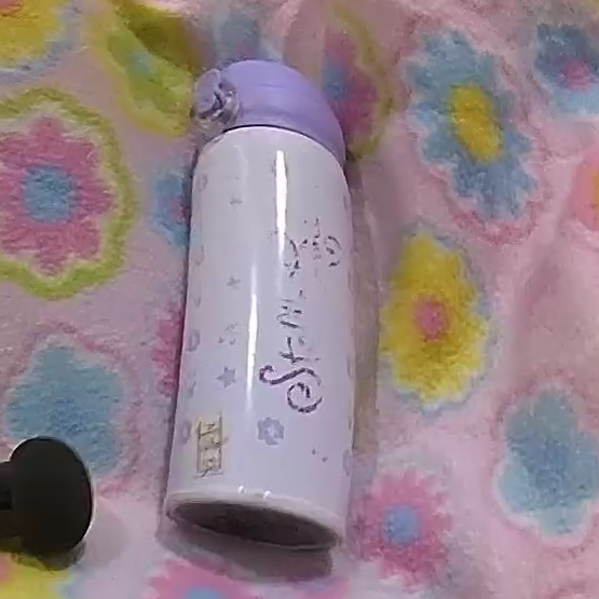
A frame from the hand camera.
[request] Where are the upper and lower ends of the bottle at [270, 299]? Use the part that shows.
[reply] [266, 61] and [247, 539]
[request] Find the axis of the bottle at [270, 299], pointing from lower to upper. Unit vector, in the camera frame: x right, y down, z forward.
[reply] x=0.07, y=-0.87, z=0.49
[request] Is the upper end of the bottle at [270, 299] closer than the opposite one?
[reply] Nope.
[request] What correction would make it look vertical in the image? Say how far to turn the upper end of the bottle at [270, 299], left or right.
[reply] Turn it 2° left.
